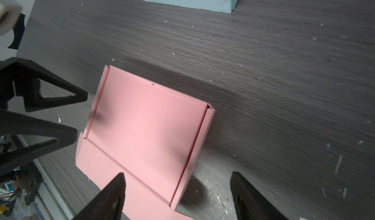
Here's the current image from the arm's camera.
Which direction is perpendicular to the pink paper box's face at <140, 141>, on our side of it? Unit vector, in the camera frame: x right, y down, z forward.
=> [-0.31, -0.07, -0.95]
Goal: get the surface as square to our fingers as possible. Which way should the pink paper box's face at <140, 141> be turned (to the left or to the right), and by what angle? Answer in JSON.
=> {"turn": "right", "degrees": 26}
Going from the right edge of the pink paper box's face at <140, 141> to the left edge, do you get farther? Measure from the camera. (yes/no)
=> yes
